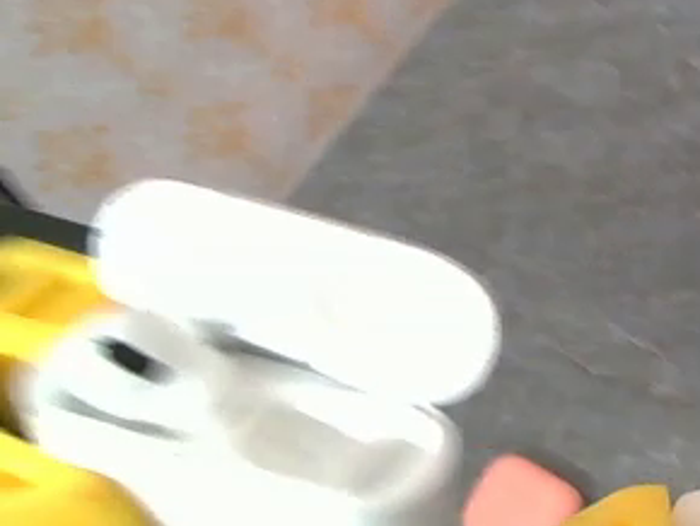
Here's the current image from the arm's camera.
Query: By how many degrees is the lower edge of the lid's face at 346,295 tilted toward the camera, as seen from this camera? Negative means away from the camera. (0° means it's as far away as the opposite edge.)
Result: 1
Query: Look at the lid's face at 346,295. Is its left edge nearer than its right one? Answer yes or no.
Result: No.
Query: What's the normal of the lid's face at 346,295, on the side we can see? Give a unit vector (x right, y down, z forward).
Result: x=-0.35, y=-0.04, z=-0.93
